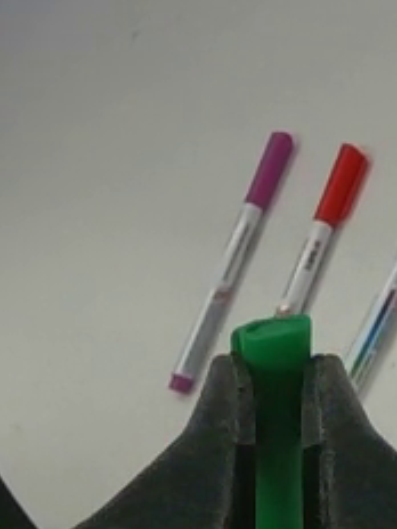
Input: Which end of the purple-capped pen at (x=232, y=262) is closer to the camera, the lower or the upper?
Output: the lower end
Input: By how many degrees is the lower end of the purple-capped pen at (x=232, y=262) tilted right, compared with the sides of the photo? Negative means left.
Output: -22
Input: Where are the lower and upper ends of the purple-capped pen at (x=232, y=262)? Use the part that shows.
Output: (x=180, y=392) and (x=284, y=132)
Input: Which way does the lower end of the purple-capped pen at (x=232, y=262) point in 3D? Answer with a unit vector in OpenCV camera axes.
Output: (-0.37, 0.91, -0.20)
